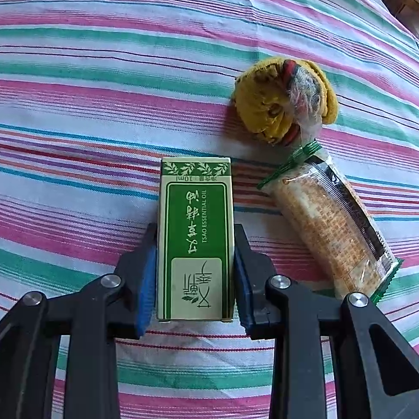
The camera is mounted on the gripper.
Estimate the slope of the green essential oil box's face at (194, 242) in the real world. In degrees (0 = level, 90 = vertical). 8 degrees
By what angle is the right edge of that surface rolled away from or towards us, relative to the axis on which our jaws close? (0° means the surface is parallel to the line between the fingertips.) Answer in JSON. {"direction": "away", "degrees": 1}
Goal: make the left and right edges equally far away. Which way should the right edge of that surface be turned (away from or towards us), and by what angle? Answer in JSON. {"turn": "towards", "degrees": 1}
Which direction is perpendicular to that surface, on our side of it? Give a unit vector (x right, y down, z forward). x=0.07, y=-0.20, z=-0.98
